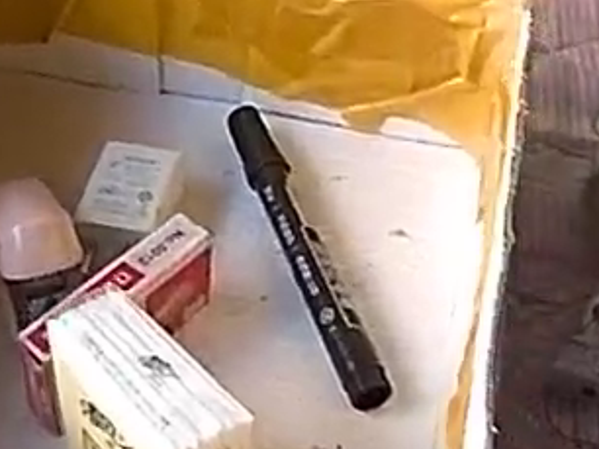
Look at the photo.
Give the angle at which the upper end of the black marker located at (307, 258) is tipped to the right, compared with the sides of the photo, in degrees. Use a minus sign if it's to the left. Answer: -26
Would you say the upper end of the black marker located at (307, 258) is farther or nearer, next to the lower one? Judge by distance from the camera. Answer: farther
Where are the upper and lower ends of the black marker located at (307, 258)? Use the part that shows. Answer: (234, 107) and (379, 410)
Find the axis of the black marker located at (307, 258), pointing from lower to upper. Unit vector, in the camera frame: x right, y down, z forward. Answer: [-0.34, -0.71, 0.61]
